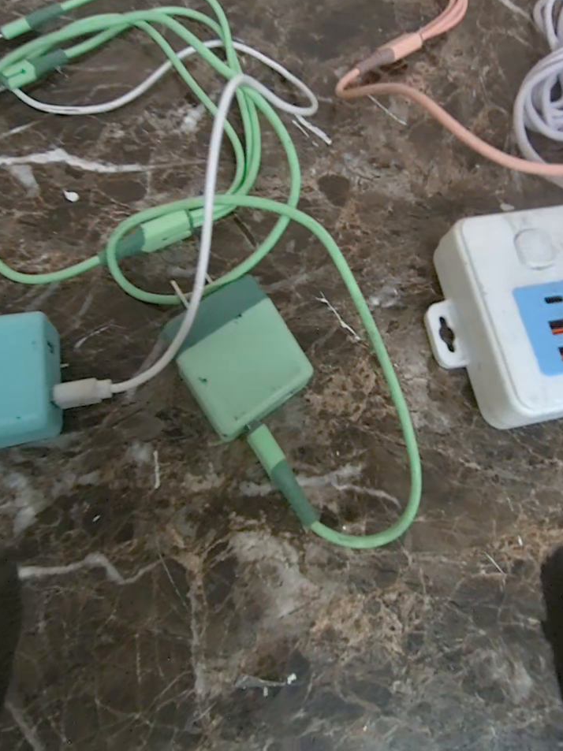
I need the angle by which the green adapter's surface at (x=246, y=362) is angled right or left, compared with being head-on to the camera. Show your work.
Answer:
Normal (right, down, forward): (0.14, -0.21, -0.97)
Result: Right by 4 degrees
